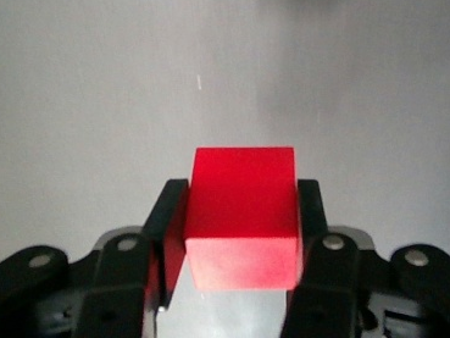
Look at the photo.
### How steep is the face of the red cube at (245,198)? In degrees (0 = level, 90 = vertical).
87 degrees

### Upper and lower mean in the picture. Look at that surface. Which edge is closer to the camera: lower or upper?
The lower edge

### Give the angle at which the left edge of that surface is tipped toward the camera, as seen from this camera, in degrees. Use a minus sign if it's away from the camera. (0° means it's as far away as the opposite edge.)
-5

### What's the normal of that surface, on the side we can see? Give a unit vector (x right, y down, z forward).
[-0.10, -0.57, -0.82]

